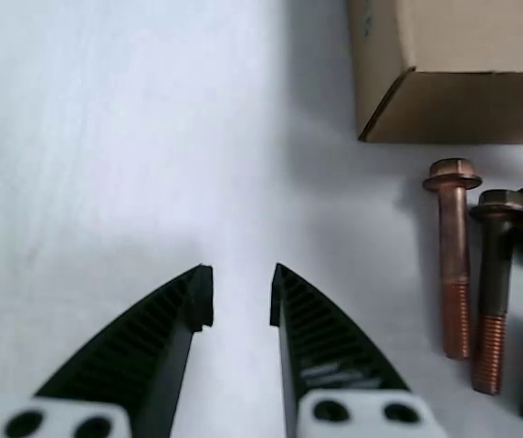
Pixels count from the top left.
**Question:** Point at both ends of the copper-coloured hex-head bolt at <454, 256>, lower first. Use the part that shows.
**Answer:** <456, 359> and <452, 158>

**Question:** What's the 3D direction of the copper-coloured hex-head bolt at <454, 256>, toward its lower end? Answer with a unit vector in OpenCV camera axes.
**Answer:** [-0.05, 0.98, -0.17]

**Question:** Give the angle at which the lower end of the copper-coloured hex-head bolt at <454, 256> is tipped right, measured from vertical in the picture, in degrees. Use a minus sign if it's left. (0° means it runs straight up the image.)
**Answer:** 1

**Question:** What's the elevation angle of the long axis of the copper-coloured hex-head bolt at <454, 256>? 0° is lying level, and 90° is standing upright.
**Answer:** 7°

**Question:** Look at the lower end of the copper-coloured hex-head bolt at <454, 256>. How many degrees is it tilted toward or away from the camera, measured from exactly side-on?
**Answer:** toward the camera by 6°

